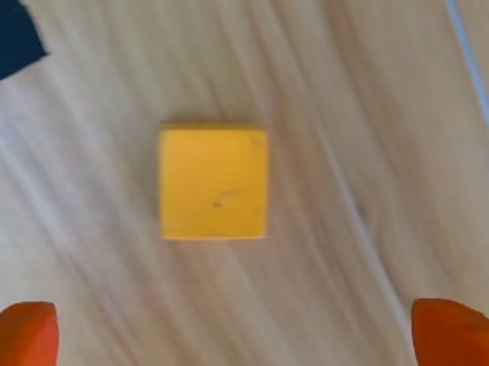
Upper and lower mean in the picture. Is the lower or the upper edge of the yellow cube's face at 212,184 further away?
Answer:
lower
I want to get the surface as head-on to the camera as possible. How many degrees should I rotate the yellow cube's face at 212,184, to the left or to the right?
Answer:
turn it left by 4°
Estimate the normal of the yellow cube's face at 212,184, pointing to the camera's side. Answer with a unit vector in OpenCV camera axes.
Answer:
x=0.13, y=0.14, z=-0.98
